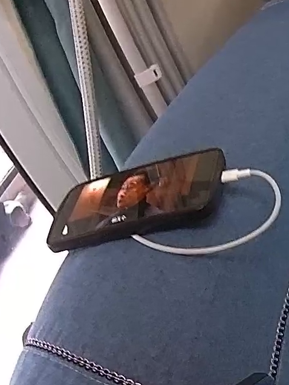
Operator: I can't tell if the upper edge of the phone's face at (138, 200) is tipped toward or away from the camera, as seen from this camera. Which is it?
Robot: Away.
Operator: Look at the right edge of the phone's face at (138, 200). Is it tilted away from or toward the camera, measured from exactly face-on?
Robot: Toward.
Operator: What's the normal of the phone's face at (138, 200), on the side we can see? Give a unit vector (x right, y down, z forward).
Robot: (-0.42, -0.73, -0.53)
